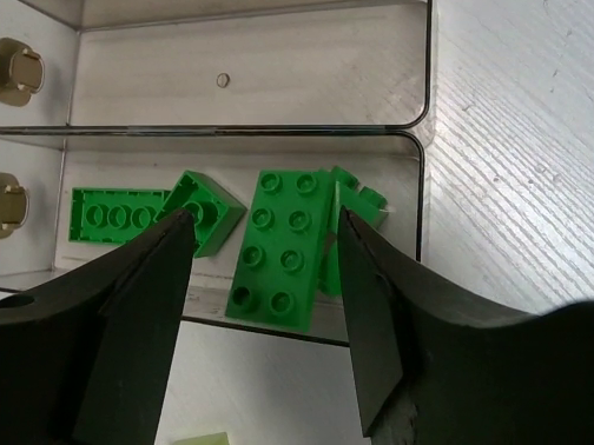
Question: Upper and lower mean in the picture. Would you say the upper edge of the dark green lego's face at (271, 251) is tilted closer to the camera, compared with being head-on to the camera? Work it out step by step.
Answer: Normal (right, down, forward): [-0.18, -0.29, -0.94]
Result: No

